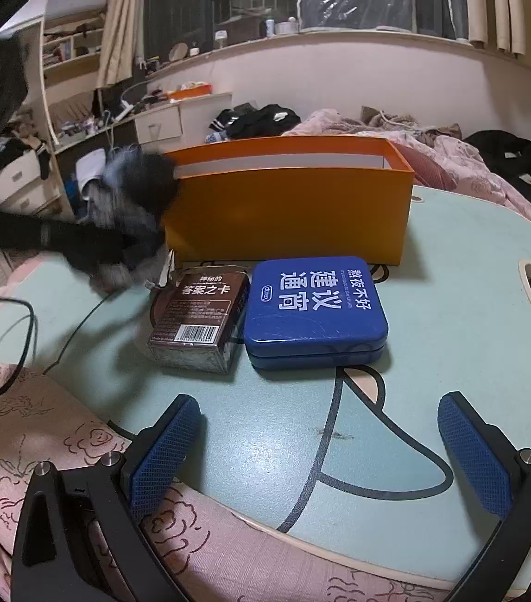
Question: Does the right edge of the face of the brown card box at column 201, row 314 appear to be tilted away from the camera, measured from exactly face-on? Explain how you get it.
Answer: Normal (right, down, forward): (-0.15, -0.74, -0.66)
Result: Nope

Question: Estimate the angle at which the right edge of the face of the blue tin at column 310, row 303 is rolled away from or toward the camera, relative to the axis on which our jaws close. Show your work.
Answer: Normal (right, down, forward): (-0.15, -0.73, -0.67)
Line between the fingertips: (0.98, 0.00, -0.18)
Result: Toward by 1 degree

